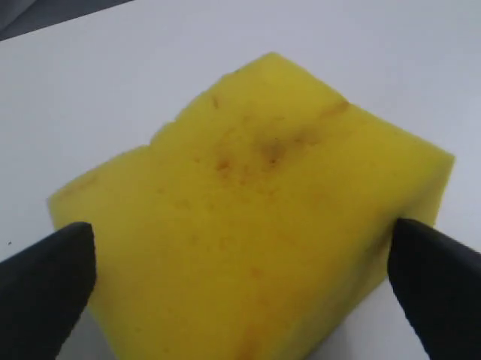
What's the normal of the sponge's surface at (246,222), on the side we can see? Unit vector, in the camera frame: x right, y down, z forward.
(-0.21, -0.53, -0.82)

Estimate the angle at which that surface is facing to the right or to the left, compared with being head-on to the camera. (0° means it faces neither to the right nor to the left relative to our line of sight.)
left by 13 degrees

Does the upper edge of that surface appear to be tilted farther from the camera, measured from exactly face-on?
yes

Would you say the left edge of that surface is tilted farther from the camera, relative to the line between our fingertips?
yes

